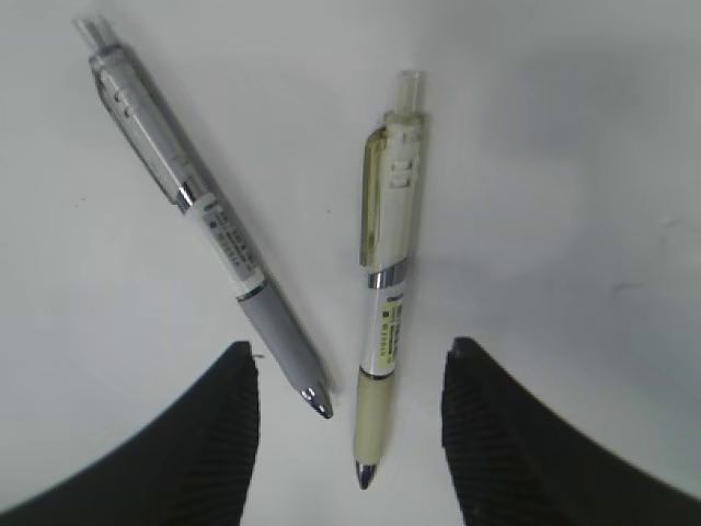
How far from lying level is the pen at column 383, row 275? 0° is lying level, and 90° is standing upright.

2°.

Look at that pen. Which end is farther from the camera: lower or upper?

The lower end.

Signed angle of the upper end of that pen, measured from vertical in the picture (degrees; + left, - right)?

-4

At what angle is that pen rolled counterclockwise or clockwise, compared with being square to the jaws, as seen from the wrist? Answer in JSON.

{"direction": "clockwise", "degrees": 2}

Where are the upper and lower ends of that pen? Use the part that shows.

column 397, row 70 and column 370, row 489

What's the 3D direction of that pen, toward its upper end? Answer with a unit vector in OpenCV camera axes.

x=0.03, y=-0.90, z=-0.42

